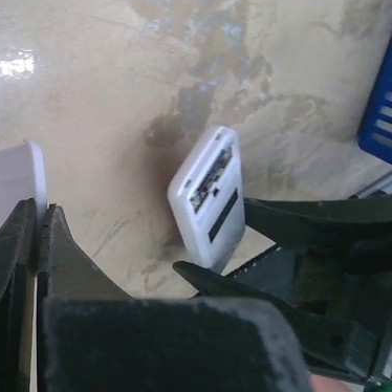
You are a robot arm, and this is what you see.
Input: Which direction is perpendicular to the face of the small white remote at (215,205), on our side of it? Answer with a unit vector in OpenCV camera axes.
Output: x=0.85, y=0.36, z=-0.39
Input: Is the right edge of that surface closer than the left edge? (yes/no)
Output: No.
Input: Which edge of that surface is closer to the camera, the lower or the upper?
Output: The upper edge.
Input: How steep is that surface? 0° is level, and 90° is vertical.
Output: 10°.
